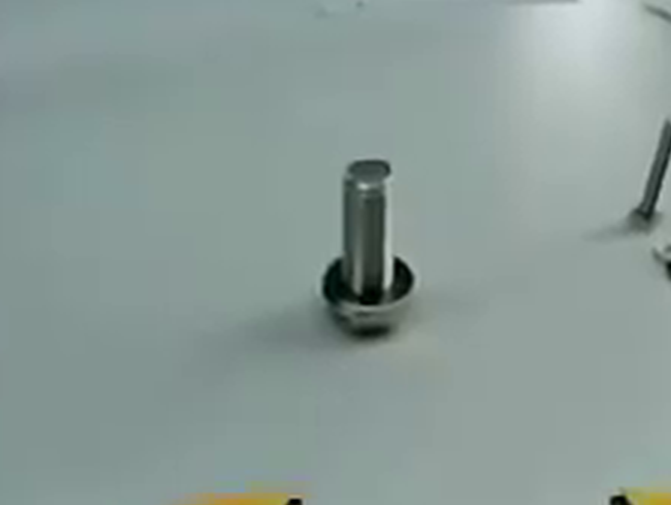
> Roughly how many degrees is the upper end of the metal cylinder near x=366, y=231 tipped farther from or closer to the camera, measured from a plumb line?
Farther from the camera by 3°.
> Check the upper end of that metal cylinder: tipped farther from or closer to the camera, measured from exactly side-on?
Closer to the camera.
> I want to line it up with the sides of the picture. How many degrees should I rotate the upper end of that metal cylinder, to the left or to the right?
Turn it to the right by 2°.
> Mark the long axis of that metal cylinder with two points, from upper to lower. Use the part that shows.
x=364, y=161 and x=369, y=301
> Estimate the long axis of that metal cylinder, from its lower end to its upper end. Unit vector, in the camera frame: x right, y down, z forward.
[-0.06, -0.80, -0.60]
